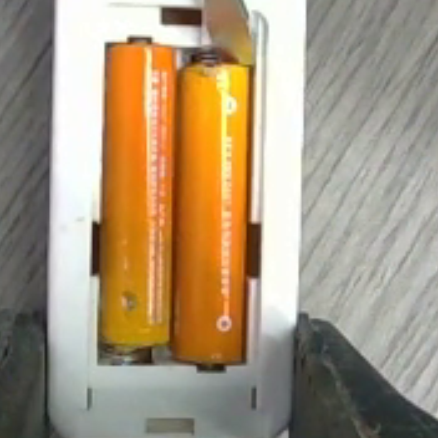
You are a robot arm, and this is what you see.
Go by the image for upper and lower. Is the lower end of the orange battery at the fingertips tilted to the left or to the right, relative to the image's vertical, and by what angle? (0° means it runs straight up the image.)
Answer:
to the left by 2°
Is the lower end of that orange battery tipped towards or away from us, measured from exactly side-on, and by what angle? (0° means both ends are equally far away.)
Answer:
away from us by 2°
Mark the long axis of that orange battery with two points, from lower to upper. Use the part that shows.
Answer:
(206, 364) and (218, 56)
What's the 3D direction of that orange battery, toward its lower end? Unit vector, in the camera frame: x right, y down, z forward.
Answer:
(-0.04, 1.00, 0.04)
